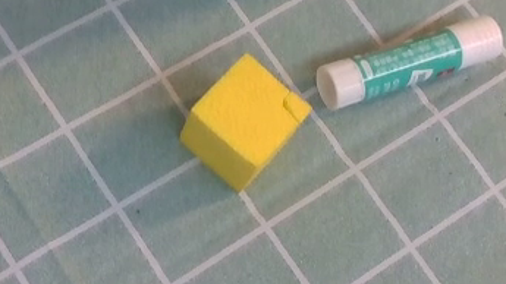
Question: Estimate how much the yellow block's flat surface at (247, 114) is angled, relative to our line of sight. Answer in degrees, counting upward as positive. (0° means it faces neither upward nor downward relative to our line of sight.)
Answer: 22

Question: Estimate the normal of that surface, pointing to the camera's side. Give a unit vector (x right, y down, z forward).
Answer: x=0.17, y=-0.33, z=-0.93

